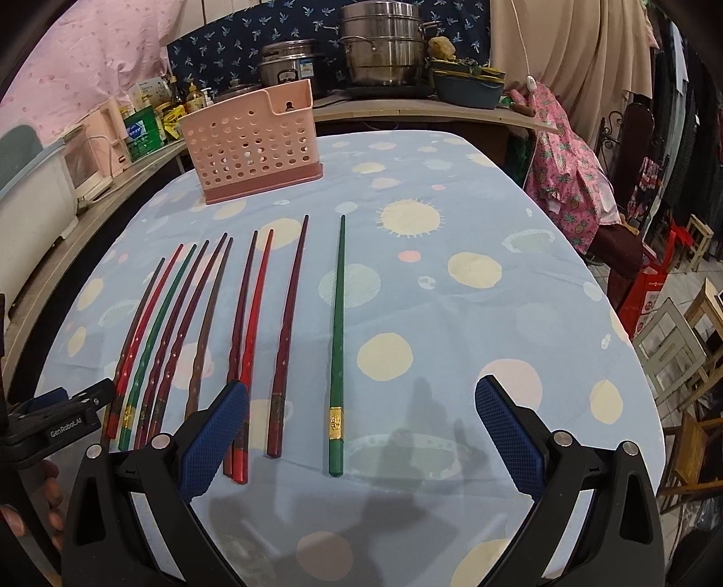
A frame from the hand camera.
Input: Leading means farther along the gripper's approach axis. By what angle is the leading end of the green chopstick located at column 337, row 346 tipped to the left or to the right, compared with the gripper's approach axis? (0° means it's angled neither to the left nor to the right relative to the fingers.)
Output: to the left by 2°
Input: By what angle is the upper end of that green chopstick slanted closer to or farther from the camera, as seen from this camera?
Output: farther from the camera by 43°
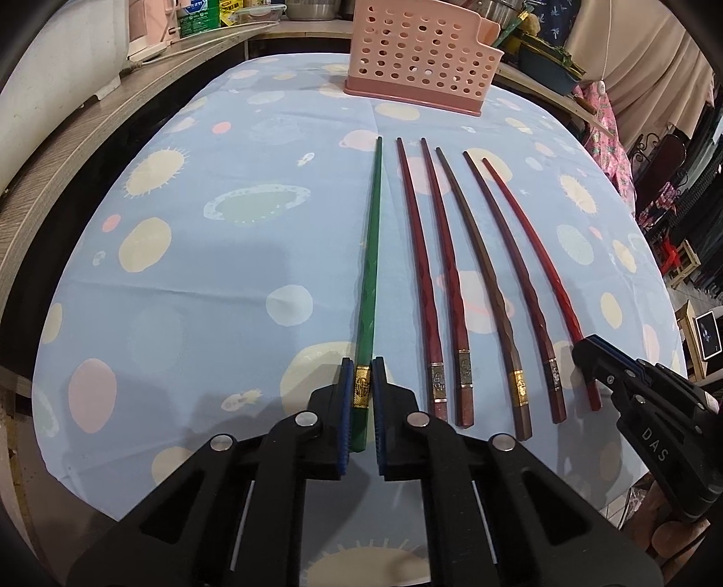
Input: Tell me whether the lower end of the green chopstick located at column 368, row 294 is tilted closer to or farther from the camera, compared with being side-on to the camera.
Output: closer to the camera
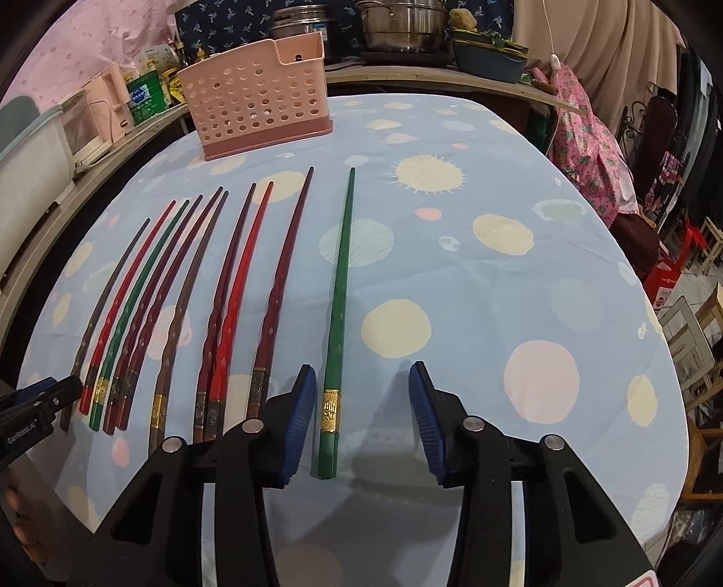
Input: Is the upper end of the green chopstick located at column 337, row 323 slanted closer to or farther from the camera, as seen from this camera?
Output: farther from the camera
